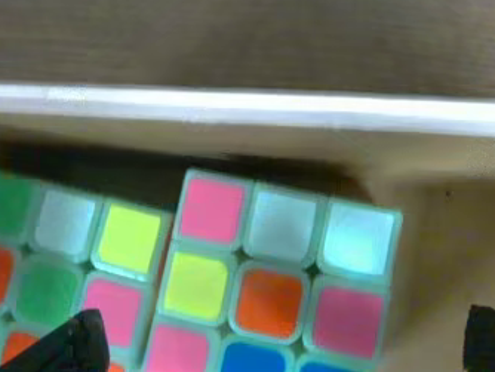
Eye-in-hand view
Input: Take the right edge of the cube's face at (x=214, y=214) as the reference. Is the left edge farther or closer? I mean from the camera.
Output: farther
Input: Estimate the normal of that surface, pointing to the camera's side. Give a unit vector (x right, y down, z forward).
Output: (-0.18, -0.06, -0.98)
